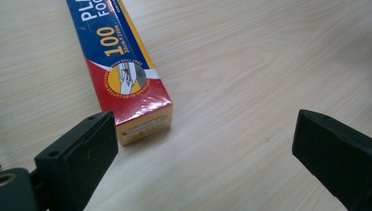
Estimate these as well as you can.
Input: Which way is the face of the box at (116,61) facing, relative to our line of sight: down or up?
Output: up
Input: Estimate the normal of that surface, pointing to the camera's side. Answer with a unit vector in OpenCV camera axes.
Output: [0.11, -0.40, -0.91]
